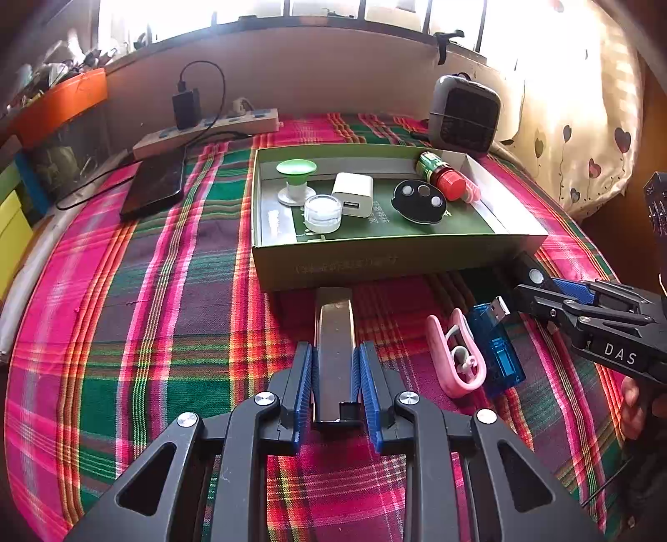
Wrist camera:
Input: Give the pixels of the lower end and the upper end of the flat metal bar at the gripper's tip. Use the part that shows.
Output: [336, 430] and [334, 287]
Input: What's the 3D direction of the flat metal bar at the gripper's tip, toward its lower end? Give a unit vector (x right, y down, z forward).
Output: (0.01, 0.76, -0.65)
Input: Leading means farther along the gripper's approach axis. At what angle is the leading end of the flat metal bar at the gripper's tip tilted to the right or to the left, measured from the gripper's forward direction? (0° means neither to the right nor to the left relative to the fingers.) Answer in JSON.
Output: {"direction": "none", "degrees": 0}
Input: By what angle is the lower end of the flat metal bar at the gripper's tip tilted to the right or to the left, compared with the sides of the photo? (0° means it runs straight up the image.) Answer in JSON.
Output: {"direction": "right", "degrees": 1}
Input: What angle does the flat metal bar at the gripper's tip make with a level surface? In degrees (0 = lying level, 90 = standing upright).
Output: 1°
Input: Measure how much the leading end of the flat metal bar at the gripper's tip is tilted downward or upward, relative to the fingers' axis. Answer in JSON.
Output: {"direction": "up", "degrees": 37}
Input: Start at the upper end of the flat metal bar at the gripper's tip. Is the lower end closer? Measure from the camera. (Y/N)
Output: Y
